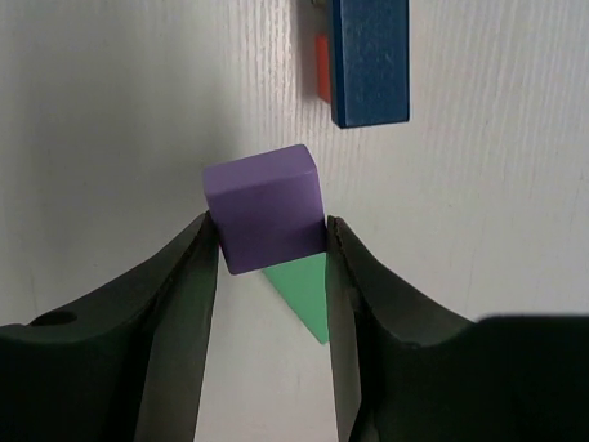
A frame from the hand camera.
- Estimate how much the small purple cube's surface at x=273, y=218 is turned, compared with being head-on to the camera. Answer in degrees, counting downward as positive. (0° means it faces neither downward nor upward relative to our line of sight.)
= 35
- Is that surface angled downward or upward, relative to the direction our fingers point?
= upward
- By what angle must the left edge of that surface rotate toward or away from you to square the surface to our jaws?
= turn it away from me by 12°
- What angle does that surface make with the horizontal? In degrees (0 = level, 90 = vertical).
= 14°
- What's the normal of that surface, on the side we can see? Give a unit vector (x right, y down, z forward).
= x=0.21, y=0.57, z=-0.79
